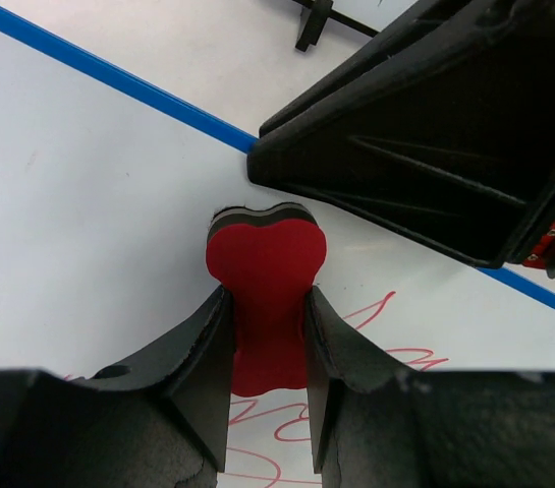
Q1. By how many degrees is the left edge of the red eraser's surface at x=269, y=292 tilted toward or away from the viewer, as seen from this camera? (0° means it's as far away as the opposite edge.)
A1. 3 deg toward

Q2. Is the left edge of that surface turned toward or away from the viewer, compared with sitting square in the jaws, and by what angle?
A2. 6 deg toward

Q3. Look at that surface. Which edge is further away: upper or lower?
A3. lower

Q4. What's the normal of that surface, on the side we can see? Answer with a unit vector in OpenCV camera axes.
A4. x=0.06, y=0.38, z=-0.92

